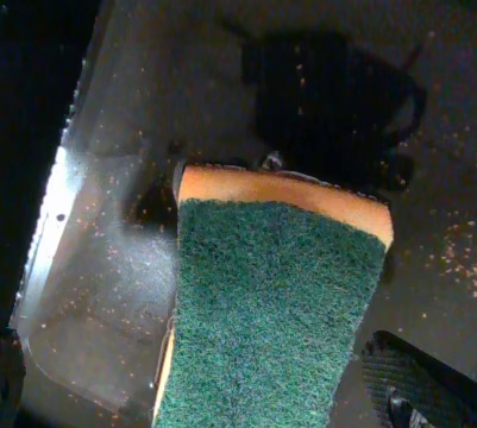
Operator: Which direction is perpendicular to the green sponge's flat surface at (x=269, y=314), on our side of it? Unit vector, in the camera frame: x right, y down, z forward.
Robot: [-0.06, 0.28, -0.96]
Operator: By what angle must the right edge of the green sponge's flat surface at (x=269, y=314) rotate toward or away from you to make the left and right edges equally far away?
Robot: 0 degrees
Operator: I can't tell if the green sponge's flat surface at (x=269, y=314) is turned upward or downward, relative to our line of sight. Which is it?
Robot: down
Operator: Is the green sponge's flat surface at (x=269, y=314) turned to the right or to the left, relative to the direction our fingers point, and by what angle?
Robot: 10 degrees left
